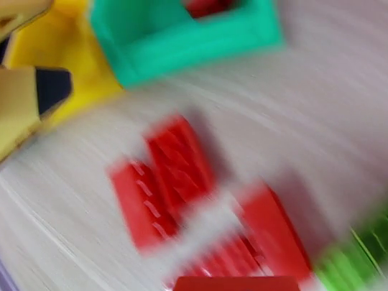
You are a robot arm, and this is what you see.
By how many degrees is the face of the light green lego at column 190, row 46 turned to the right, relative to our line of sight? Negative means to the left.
-14
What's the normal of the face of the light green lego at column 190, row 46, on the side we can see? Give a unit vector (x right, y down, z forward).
x=-0.21, y=0.45, z=-0.87
